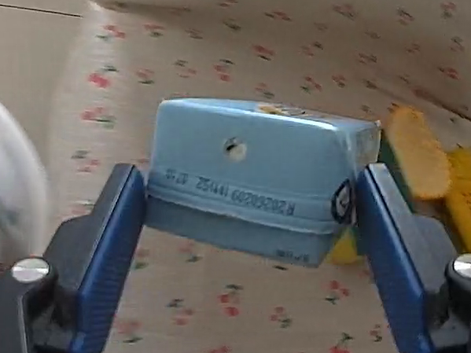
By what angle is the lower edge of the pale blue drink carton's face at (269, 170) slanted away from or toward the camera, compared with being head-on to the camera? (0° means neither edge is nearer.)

toward by 5°

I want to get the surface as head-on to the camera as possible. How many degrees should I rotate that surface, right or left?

turn it right by 6°

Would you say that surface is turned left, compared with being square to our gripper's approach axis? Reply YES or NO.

YES

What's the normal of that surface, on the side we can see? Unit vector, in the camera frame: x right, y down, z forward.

[-0.17, -0.08, -0.98]

